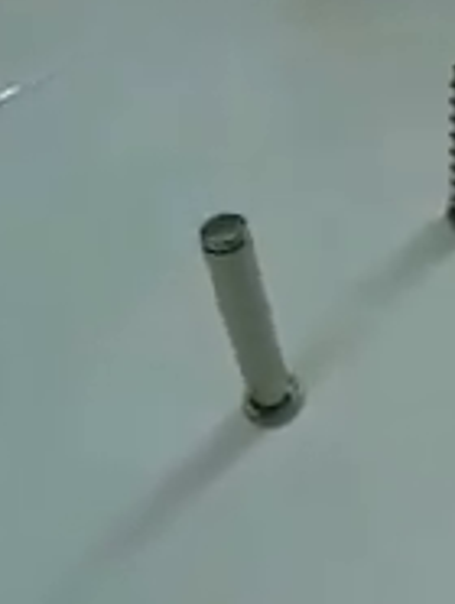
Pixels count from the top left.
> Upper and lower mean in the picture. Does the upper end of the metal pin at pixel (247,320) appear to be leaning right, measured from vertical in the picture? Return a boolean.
false
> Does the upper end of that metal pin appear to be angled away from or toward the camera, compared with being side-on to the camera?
toward the camera
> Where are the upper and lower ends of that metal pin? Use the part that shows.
(218,215) and (282,423)
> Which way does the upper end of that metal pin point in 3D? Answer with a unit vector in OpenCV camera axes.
(-0.25, -0.74, -0.62)
